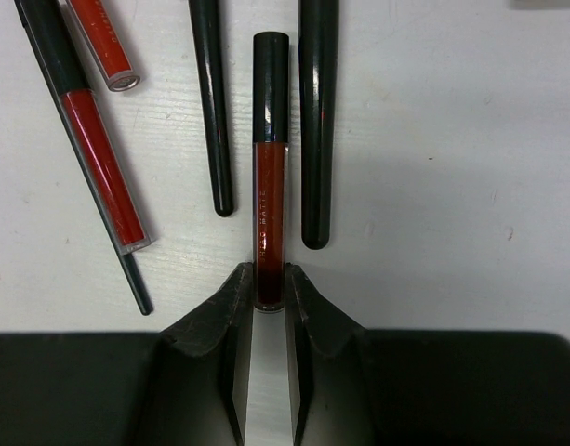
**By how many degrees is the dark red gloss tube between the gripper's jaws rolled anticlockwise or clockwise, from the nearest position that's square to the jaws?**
2° clockwise

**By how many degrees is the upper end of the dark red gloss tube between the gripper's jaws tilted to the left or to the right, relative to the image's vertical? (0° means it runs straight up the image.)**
1° right

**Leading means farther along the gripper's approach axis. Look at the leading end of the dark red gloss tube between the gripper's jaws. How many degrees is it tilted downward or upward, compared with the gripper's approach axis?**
51° up

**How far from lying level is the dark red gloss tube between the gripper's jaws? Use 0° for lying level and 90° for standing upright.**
1°

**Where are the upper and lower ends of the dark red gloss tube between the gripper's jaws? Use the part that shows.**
(x=271, y=32) and (x=268, y=311)

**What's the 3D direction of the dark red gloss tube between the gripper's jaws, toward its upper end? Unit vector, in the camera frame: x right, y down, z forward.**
x=0.02, y=-0.98, z=-0.18

